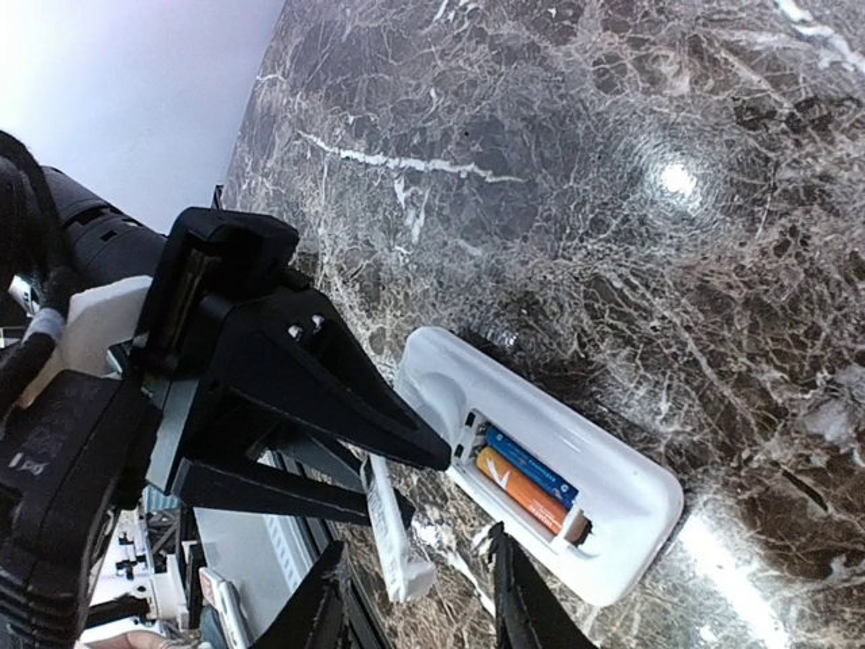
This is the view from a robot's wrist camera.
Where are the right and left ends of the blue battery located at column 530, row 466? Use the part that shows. column 575, row 501 and column 486, row 431
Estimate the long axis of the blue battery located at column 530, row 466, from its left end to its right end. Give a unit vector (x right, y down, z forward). (0.57, 0.36, -0.74)
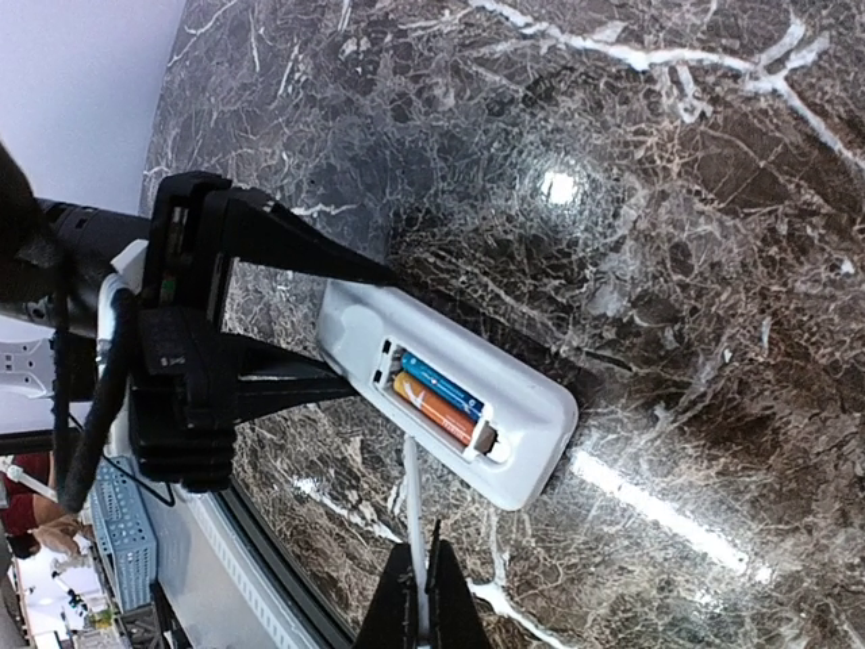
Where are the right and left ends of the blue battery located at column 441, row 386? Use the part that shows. column 482, row 414 and column 401, row 357
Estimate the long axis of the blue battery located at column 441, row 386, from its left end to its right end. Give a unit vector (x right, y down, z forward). (0.68, 0.41, -0.60)
